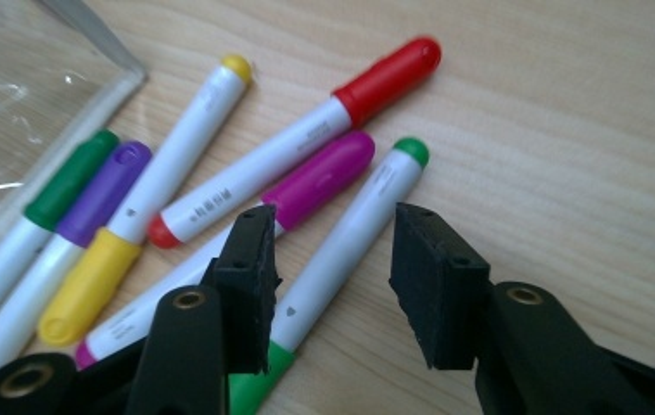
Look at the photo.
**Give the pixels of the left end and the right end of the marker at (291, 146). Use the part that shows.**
(152, 243) and (437, 44)

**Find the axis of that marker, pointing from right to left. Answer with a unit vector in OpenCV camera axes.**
x=-0.81, y=0.58, z=-0.09

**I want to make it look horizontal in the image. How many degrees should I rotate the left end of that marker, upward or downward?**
Turn it up by 35°.

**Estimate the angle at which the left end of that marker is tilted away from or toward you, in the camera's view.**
Toward by 7°.

